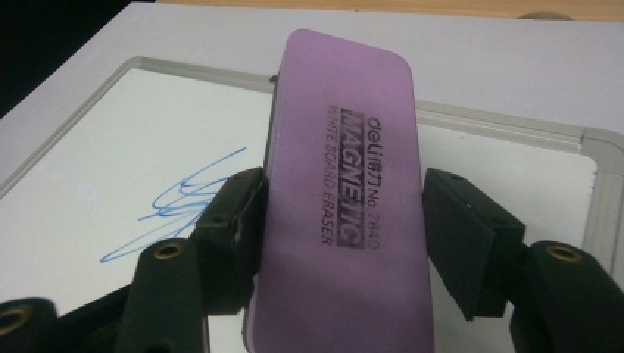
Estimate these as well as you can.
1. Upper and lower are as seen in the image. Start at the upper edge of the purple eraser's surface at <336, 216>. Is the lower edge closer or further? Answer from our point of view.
closer
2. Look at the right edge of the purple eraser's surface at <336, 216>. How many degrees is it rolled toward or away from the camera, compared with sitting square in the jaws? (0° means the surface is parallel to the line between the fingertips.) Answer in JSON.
{"direction": "away", "degrees": 10}
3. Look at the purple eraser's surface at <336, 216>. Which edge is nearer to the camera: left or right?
left
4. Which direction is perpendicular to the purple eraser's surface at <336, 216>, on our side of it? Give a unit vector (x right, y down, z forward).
x=0.18, y=-0.38, z=-0.91
